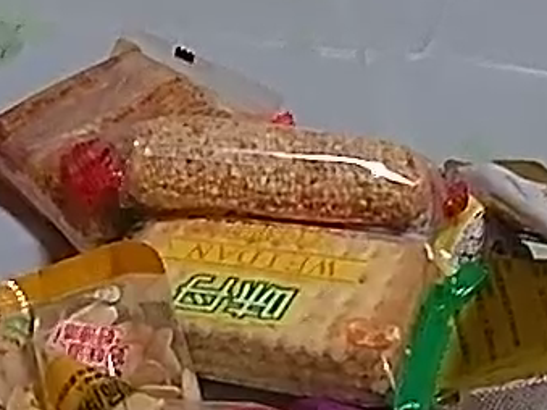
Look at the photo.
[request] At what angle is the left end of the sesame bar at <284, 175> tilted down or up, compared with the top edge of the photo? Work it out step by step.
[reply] Ends: left <122, 162>; right <446, 191>
Result: Up by 5°.
